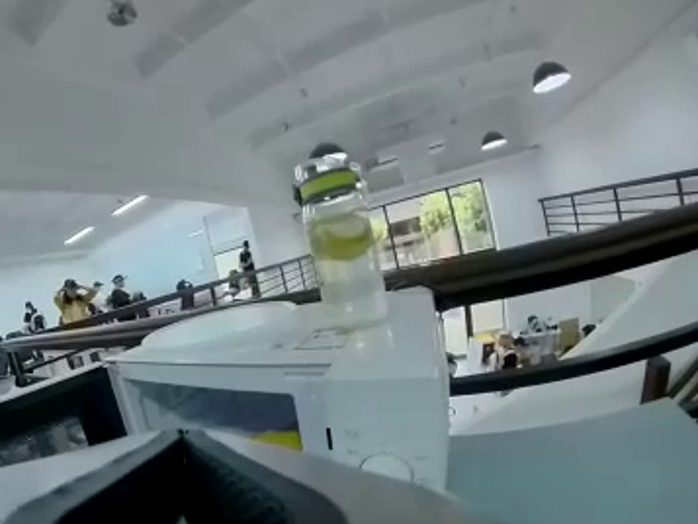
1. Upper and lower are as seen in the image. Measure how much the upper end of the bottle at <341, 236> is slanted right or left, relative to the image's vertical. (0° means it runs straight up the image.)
12° left
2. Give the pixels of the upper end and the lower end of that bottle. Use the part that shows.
<319, 146> and <356, 326>
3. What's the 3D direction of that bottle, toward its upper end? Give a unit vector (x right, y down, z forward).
x=-0.18, y=-0.98, z=-0.11
